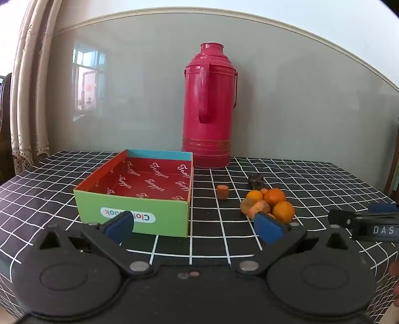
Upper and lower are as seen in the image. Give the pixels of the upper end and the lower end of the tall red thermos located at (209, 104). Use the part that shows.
(213, 42) and (204, 168)
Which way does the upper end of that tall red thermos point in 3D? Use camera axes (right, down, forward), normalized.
[0.06, -0.94, -0.32]
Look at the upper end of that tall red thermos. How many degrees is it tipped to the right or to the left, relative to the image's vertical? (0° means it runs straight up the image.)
Right by 4°.
